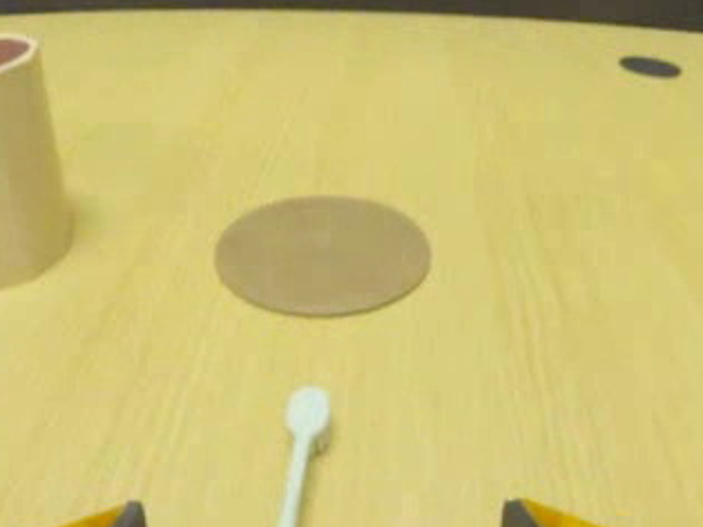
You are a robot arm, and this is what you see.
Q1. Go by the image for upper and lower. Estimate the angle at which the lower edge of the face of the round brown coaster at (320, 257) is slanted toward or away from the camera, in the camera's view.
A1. 54° toward

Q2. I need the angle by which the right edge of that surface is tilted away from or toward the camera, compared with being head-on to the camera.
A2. 2° toward

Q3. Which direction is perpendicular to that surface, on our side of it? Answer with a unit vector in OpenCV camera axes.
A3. [0.01, -0.81, -0.59]

